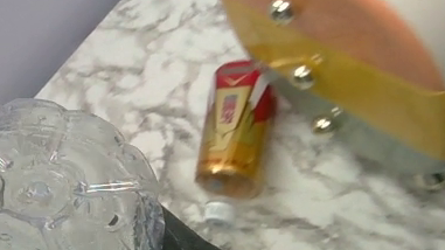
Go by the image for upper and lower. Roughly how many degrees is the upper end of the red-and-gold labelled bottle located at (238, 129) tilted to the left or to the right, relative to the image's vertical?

8° right

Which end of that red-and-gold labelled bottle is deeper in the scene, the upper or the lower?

upper

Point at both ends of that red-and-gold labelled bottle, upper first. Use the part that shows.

(247, 61) and (229, 197)

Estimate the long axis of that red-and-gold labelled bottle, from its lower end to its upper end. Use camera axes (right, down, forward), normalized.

[0.12, -0.88, 0.46]

